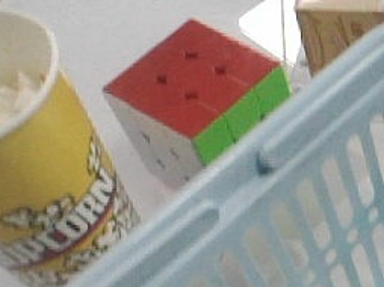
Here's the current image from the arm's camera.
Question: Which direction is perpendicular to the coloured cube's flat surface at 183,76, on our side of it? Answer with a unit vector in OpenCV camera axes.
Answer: [-0.29, -0.67, -0.68]

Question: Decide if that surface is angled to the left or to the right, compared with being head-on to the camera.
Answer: To the left.

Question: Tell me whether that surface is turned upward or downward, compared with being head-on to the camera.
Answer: Upward.

